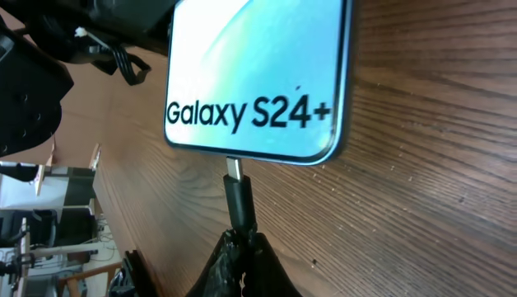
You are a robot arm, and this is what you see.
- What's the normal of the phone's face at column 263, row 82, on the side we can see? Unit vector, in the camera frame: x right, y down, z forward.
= [-0.59, -0.04, -0.80]
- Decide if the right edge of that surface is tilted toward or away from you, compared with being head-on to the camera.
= Toward.
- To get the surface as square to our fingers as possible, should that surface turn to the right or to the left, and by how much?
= Turn it 41 deg right.
